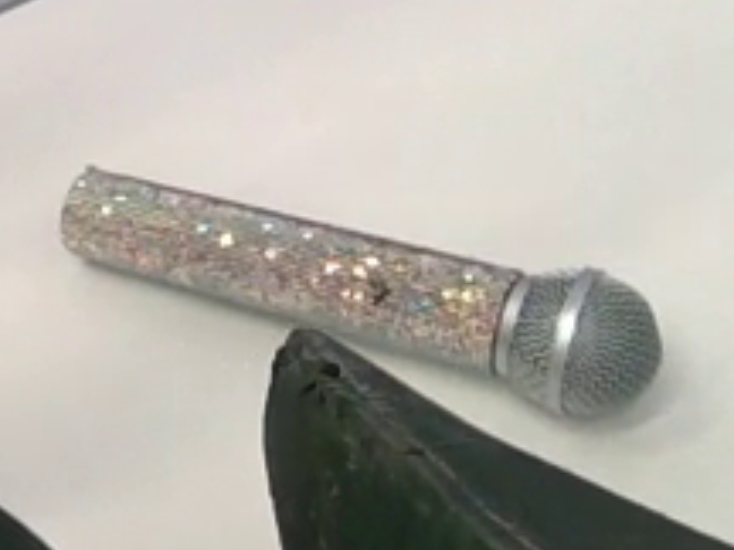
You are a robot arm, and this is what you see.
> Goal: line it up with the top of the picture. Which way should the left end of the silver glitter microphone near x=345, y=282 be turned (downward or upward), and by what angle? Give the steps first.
Ends: left x=64, y=204; right x=658, y=369
Result: turn it down by 16°
